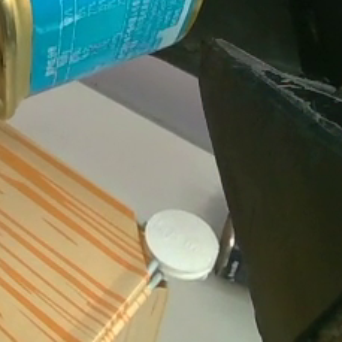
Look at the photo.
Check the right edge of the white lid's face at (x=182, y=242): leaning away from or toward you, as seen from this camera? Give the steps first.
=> Normal (right, down, forward): (0.22, -0.64, -0.74)
Result: Away.
